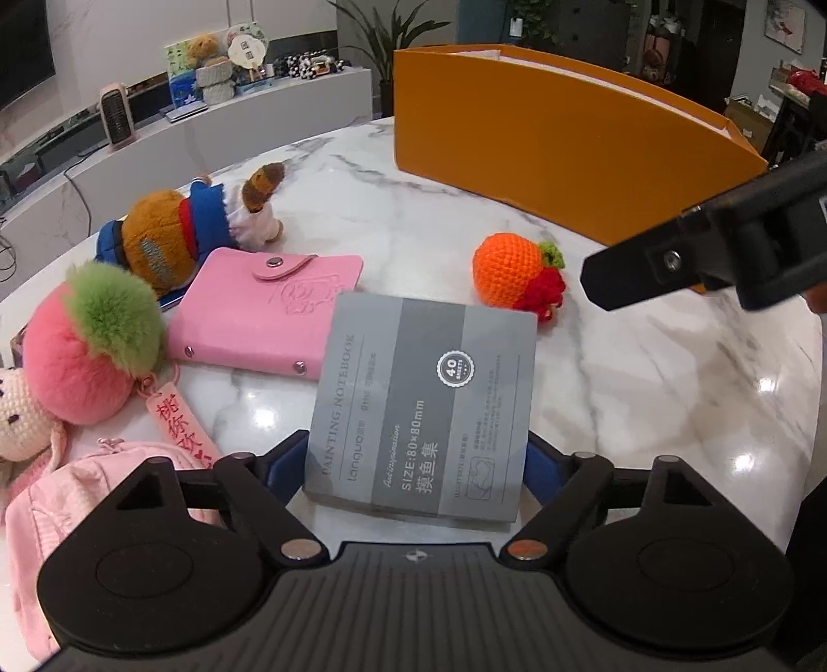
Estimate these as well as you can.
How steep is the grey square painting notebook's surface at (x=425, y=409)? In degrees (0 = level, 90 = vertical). 25 degrees
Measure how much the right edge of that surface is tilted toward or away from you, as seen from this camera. toward me by 3 degrees
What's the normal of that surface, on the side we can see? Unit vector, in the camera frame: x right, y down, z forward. x=-0.08, y=-0.32, z=-0.95
